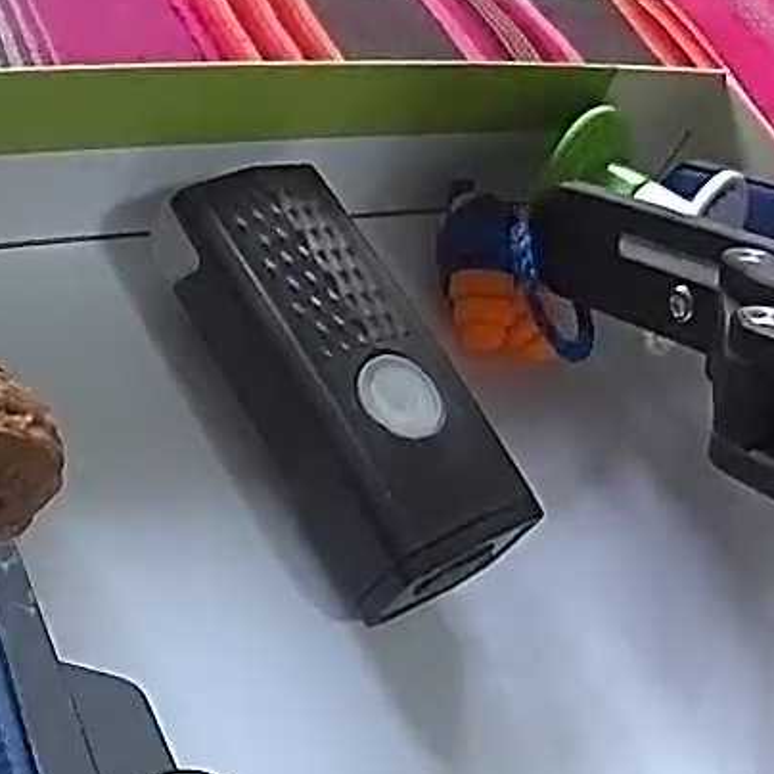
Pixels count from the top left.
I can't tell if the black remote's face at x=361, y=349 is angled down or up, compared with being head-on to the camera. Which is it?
up
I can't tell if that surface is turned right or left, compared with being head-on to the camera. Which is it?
right
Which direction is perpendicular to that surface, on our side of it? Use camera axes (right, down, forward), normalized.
(0.43, -0.55, -0.72)
